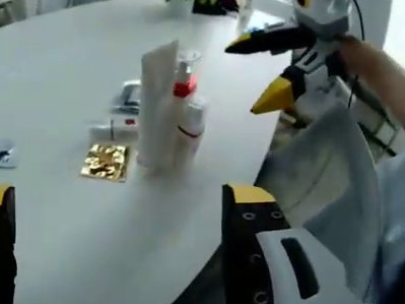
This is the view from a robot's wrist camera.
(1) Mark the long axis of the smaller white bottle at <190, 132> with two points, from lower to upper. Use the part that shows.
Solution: <179, 169> and <199, 95>
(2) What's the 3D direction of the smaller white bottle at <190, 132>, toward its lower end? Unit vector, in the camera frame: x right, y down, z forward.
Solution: [-0.24, 0.67, 0.70]
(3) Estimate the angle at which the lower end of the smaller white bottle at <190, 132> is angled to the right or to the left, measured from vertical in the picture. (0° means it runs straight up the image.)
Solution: 15 degrees left
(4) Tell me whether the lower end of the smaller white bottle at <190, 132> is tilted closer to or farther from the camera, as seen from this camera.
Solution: farther
